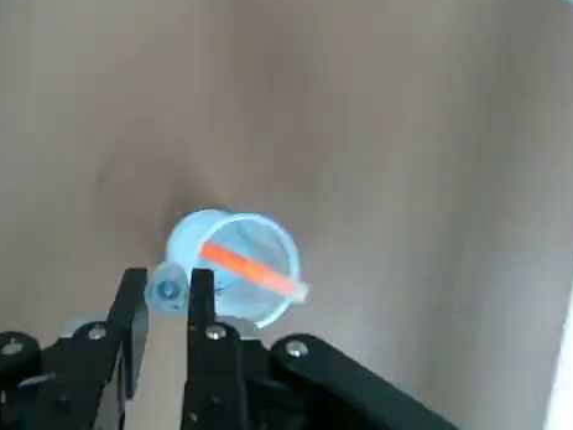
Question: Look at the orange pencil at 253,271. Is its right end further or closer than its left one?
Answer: Closer.

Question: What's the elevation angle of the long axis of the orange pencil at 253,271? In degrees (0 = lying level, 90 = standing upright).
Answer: 42 degrees.

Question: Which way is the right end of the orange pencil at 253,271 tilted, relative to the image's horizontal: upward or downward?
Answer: Down.

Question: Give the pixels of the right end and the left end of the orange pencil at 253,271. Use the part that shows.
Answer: 306,296 and 202,247

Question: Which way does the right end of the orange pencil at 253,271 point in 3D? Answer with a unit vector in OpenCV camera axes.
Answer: (0.90, 0.35, -0.27)

